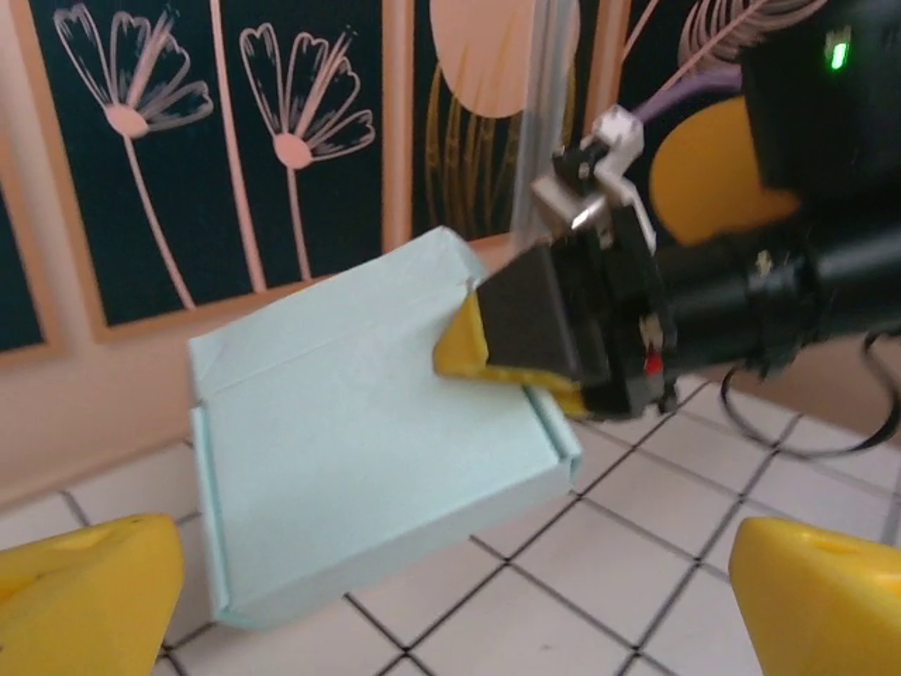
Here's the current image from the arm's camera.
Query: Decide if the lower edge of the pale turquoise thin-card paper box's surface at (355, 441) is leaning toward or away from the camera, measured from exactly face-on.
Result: Toward the camera.
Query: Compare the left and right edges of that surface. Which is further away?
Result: The left edge.
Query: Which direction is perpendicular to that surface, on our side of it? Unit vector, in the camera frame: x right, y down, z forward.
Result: [-0.19, -0.52, -0.83]
